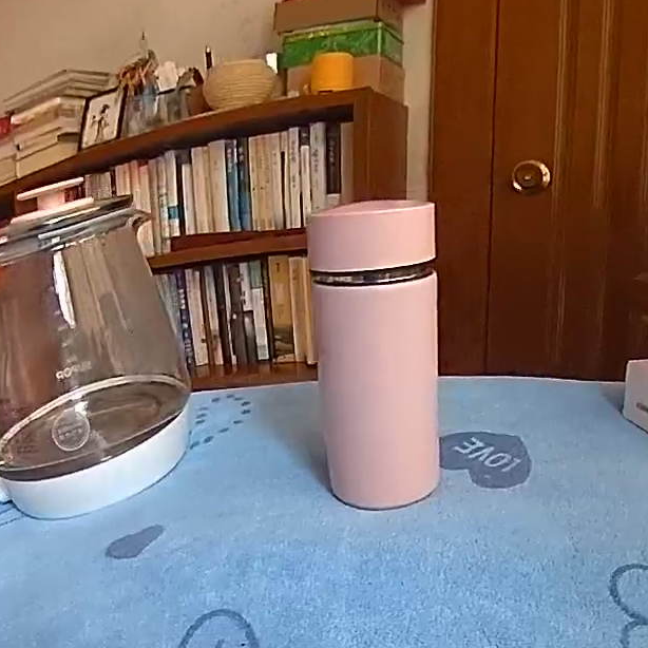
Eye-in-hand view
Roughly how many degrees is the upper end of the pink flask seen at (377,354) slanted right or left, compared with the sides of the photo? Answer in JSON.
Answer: {"direction": "left", "degrees": 2}
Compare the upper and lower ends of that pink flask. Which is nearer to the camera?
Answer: Upper.
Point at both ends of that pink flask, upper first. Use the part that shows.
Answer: (373,198) and (386,511)
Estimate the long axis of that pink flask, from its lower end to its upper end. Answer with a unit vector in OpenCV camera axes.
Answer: [-0.09, -0.97, -0.24]
